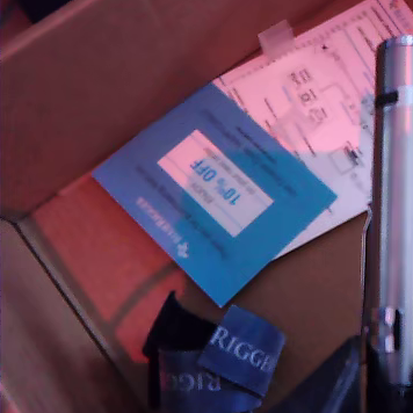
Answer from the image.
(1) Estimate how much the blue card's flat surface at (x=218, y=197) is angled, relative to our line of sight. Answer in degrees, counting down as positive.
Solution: -23
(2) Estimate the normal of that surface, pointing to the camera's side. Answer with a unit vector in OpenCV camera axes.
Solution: [-0.29, -0.36, -0.89]
